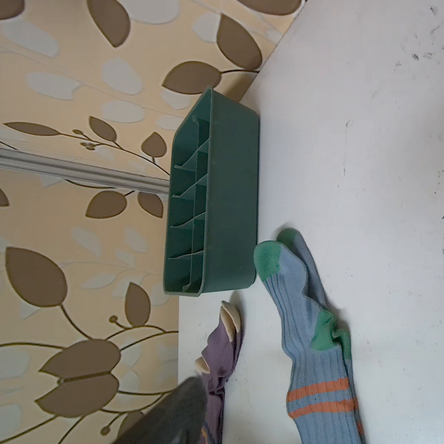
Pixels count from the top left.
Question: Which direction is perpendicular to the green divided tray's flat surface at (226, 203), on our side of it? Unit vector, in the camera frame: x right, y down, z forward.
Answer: [0.45, -0.13, -0.88]

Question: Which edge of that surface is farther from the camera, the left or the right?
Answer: the right edge

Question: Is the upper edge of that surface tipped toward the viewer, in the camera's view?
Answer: no

